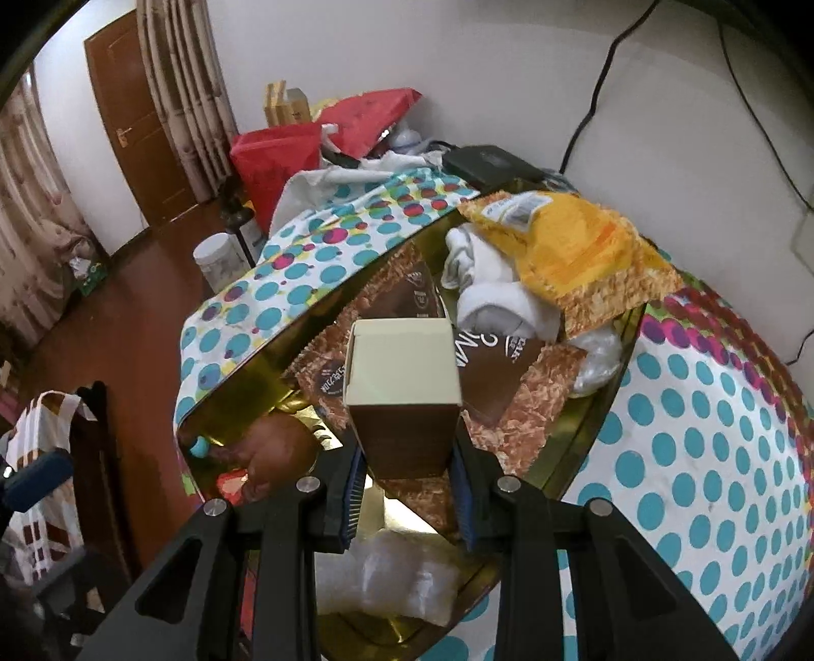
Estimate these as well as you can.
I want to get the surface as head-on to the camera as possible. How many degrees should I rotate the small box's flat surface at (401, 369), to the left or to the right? turn it right by 2°
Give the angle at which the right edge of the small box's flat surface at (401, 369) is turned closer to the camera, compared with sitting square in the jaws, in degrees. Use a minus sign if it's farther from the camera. 1
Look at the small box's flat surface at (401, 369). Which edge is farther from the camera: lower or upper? upper
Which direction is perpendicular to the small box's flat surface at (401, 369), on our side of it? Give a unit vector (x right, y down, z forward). (-0.01, -0.65, -0.76)
